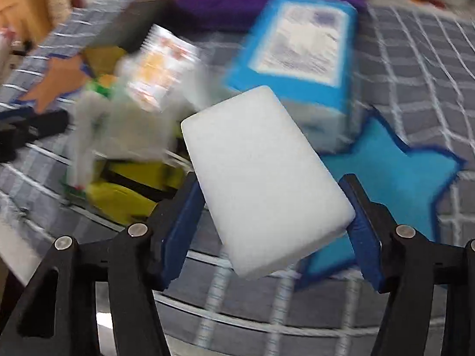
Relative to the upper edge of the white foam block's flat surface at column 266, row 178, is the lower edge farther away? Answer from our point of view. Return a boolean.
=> False
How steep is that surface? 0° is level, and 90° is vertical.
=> 5 deg.
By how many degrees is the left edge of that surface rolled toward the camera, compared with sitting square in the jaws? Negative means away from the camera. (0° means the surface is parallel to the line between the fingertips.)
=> -7
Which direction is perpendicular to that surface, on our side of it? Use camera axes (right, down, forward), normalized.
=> x=-0.22, y=-0.44, z=-0.87
